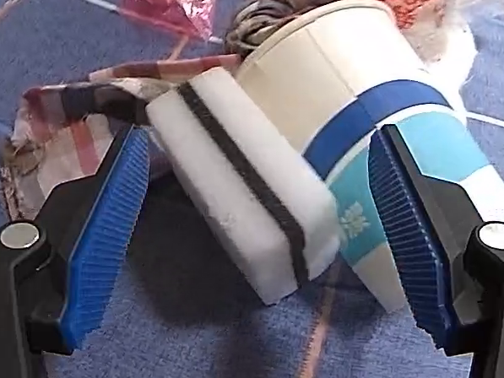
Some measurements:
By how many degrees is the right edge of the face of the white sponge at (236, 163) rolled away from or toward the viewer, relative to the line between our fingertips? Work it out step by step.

Normal (right, down, forward): [-0.16, -0.40, -0.90]
Line between the fingertips: [1.00, 0.00, -0.01]
Result: 9° toward the viewer

